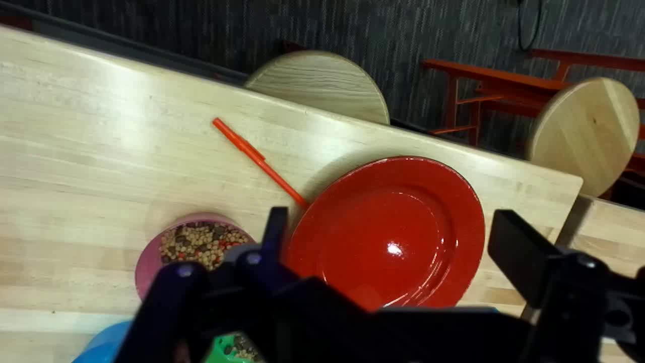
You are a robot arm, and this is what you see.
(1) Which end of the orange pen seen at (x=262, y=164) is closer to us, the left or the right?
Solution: The left end.
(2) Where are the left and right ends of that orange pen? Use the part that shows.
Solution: (x=214, y=118) and (x=308, y=207)
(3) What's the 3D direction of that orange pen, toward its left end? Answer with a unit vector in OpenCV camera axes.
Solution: (-0.63, -0.65, -0.42)
